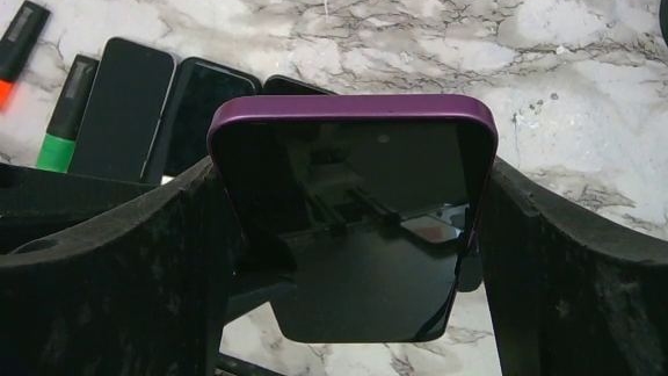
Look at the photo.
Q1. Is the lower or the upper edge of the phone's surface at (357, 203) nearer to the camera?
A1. upper

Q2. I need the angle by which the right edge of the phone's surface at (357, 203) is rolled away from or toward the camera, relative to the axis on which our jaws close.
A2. 0°

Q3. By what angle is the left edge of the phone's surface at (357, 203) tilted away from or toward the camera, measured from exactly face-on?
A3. away by 1°

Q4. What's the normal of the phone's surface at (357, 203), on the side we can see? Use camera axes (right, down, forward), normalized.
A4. [-0.05, 0.81, -0.59]

